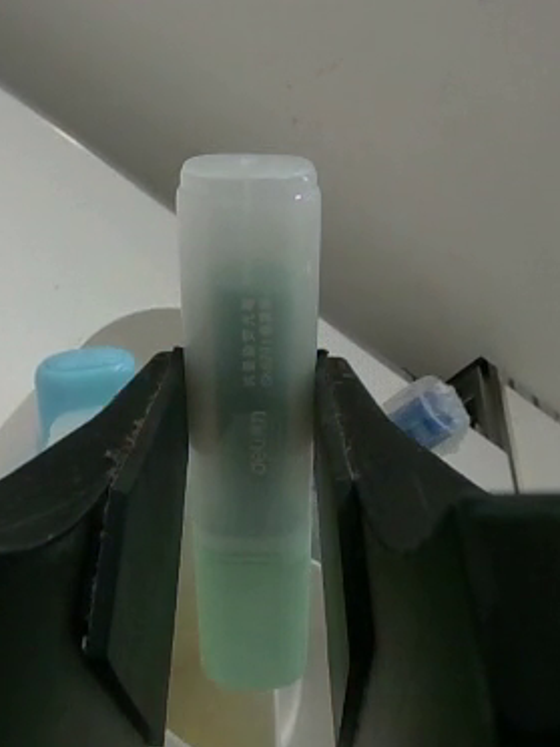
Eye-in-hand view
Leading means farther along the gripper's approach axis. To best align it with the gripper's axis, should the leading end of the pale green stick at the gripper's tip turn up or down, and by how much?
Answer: Turn it down by 62°
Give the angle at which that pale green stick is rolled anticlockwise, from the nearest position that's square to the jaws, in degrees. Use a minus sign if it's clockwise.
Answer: -3
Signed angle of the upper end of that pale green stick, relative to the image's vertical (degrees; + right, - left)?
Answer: 2
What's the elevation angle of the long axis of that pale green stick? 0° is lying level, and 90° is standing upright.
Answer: 51°
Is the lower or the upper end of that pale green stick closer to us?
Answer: Upper
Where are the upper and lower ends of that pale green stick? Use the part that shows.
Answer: (x=259, y=155) and (x=241, y=689)
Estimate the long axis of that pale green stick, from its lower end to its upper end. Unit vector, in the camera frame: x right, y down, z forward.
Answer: x=0.04, y=-0.87, z=-0.49
